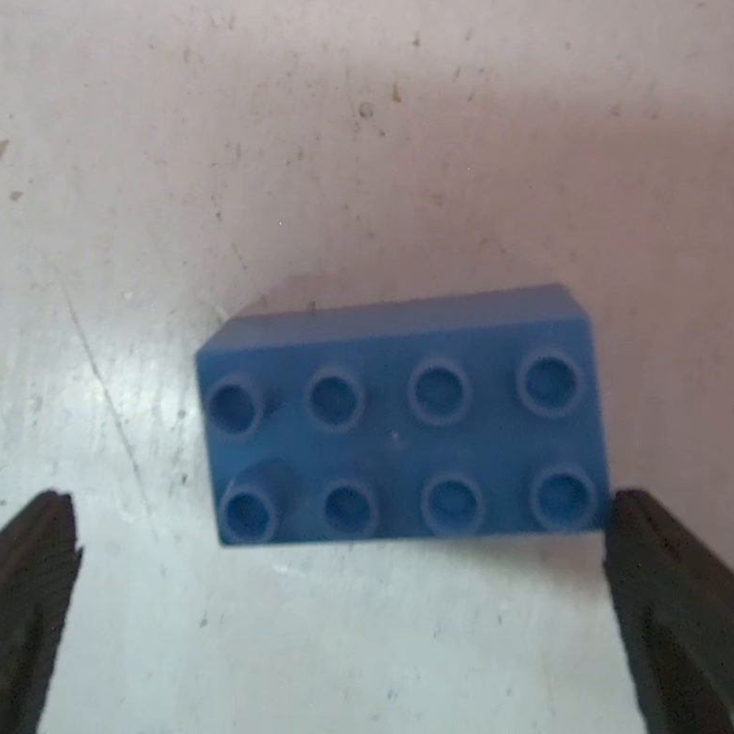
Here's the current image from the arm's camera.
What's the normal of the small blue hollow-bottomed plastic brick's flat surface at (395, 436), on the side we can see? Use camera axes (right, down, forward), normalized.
x=-0.12, y=0.32, z=-0.94

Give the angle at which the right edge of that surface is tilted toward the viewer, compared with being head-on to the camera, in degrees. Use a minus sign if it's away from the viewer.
5

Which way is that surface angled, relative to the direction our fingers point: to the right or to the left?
To the left.

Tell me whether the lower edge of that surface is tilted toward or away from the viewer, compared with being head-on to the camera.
Away from the viewer.

